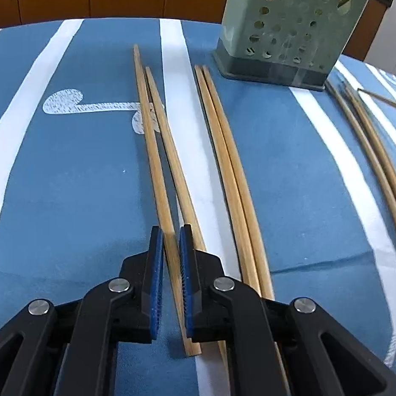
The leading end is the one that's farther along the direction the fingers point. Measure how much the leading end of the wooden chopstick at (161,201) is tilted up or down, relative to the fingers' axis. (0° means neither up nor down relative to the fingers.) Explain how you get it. Ends: upper (135,44); lower (191,356)
Axis, lower to upper (right, down, forward): [-0.23, -0.85, 0.48]
Fingers: [-0.10, -0.37, 0.92]
Result: up by 38°
